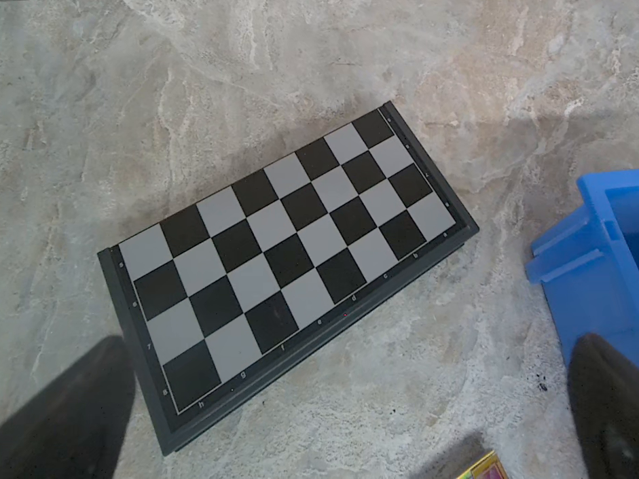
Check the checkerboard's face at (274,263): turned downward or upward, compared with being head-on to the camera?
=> upward
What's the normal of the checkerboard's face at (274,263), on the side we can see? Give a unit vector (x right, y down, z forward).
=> [0.05, -0.27, -0.96]
